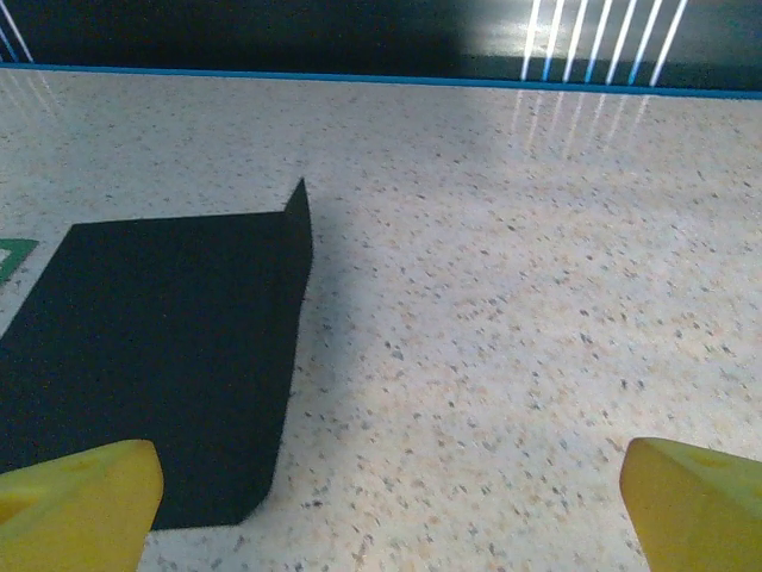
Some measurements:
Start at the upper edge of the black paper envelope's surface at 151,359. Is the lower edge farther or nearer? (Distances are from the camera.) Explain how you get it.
Normal (right, down, forward): [-0.04, -0.70, -0.72]
Result: Nearer
